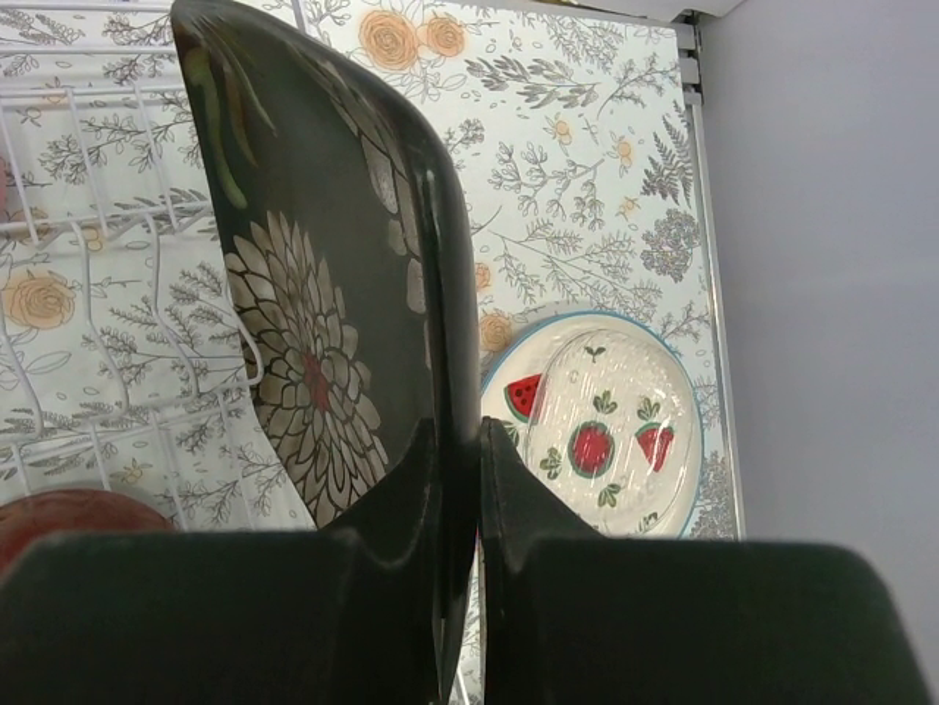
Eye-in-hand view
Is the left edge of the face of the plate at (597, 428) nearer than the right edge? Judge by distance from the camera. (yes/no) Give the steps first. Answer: Normal (right, down, forward): (0.41, 0.00, -0.91)
Result: yes
